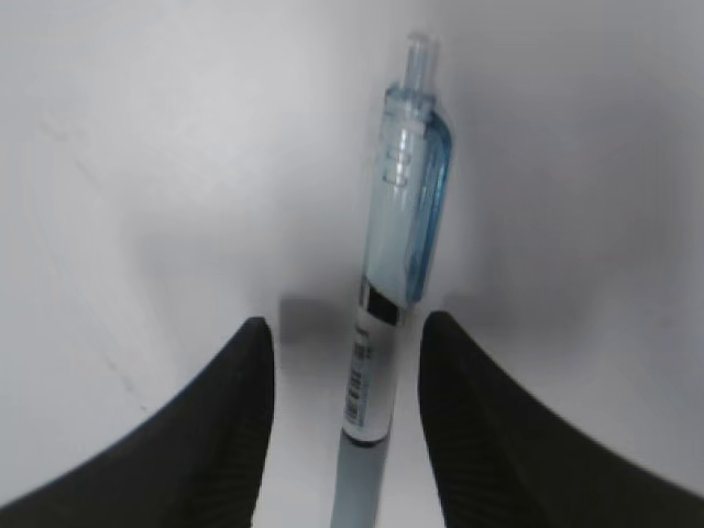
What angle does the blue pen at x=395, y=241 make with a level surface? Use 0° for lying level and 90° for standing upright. 2°
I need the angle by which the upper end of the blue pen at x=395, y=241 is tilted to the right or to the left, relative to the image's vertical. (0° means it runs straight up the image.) 9° right
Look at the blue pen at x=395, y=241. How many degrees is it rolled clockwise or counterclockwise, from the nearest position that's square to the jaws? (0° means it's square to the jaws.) 8° CW
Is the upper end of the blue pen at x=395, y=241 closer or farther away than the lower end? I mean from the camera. closer
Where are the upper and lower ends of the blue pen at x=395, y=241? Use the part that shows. x=430, y=36 and x=362, y=443
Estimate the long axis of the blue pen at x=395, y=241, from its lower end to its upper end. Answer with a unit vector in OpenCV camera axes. (0.14, -0.94, -0.30)
